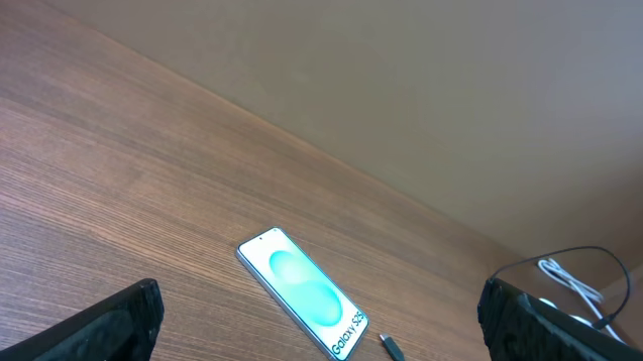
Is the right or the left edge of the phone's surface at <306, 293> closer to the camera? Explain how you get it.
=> Normal (right, down, forward): (0.51, -0.72, -0.47)
Result: The left edge
